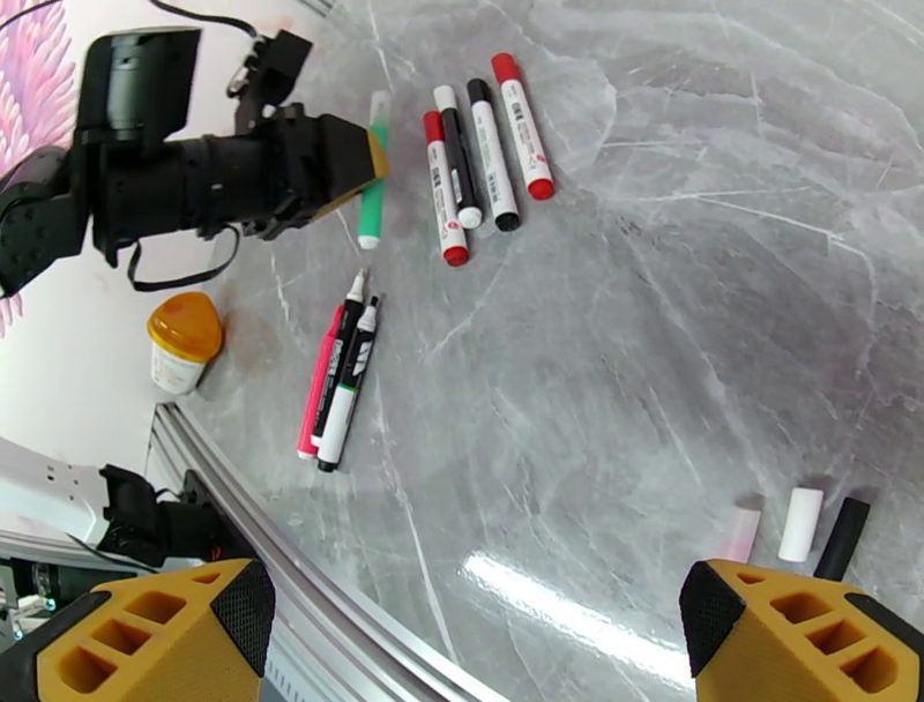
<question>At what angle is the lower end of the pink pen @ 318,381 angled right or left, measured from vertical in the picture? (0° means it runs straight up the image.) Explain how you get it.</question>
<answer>Ends: lower 300,458; upper 339,304
Result: left by 14 degrees</answer>
